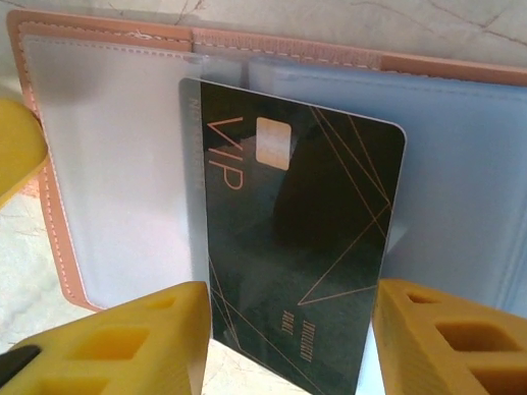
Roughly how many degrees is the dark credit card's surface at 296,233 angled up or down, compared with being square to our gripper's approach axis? 3° up
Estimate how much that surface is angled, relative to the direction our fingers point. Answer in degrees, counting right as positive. -24
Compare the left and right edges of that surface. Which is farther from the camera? the left edge
